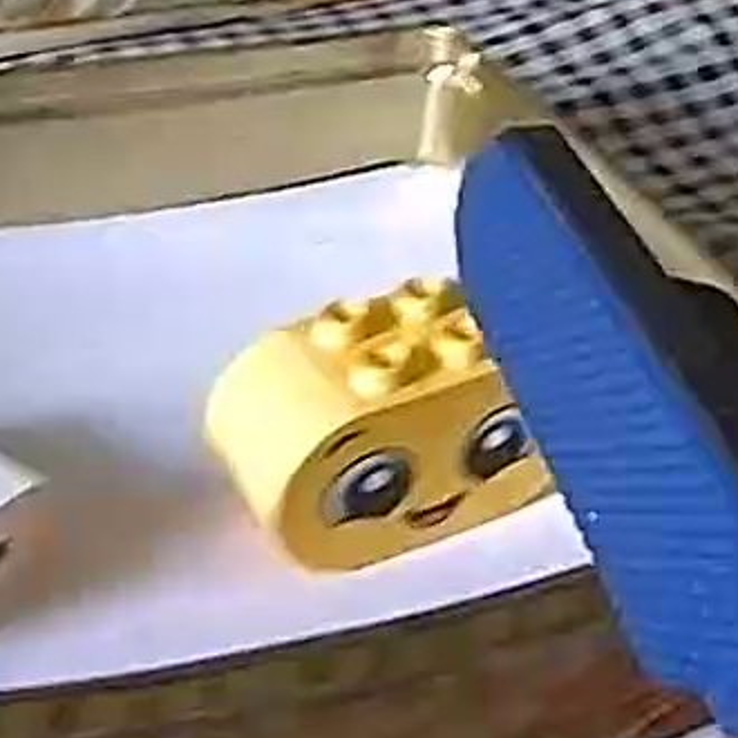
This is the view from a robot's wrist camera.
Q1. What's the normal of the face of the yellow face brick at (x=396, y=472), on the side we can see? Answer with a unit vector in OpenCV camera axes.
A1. (0.46, 0.51, -0.73)

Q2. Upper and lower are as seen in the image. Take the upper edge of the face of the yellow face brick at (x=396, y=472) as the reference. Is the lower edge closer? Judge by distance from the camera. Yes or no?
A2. no

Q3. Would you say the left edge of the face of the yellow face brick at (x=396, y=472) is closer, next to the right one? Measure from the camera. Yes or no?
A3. yes

